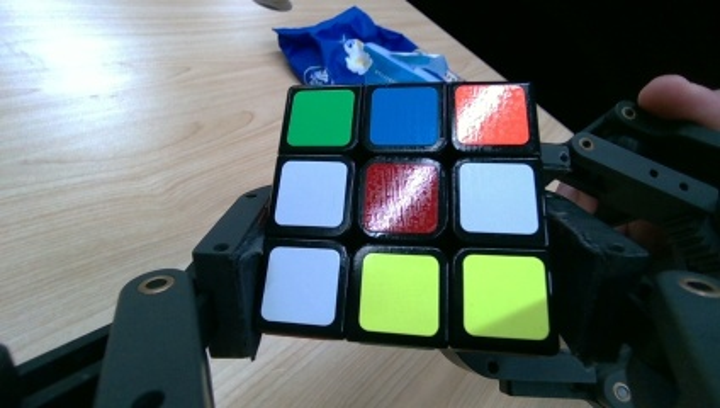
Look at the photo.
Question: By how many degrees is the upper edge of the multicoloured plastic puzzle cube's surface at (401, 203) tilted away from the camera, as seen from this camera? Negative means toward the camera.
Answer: 19

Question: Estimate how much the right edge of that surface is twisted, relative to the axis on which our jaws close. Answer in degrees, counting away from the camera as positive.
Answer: -7

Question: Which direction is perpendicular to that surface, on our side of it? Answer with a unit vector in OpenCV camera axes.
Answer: x=-0.12, y=-0.33, z=-0.94

